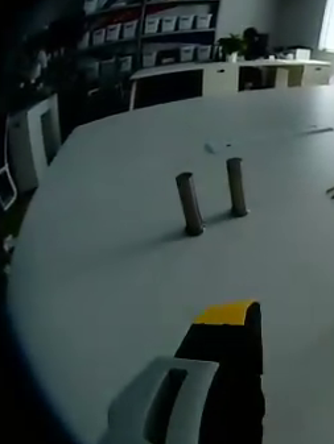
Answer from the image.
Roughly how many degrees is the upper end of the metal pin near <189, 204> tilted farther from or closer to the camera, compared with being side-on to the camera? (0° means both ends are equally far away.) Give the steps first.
Ends: upper <183, 173>; lower <197, 235>
Axis, lower to upper (right, down, forward): [-0.26, -0.83, -0.49]
Result: 28 degrees closer
